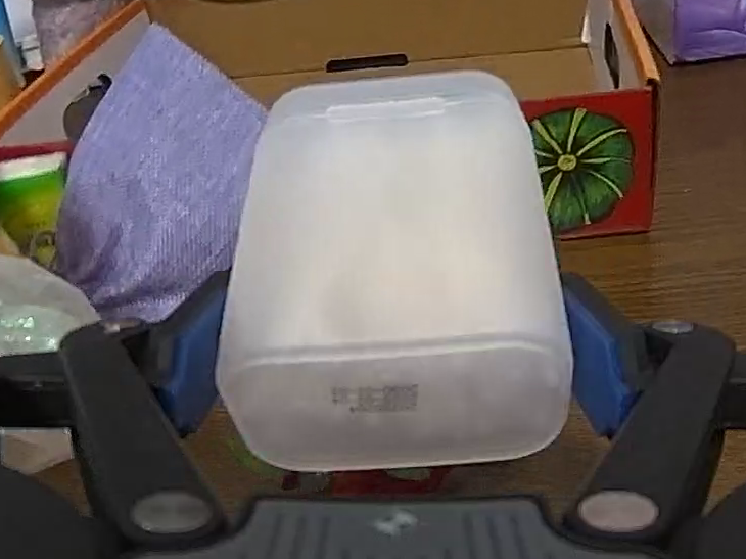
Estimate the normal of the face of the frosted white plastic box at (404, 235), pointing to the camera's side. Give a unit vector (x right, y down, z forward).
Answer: (-0.12, -0.68, -0.73)
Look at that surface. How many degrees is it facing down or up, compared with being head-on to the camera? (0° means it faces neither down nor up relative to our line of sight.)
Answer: 46° up
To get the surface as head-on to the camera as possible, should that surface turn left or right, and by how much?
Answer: turn it 8° right
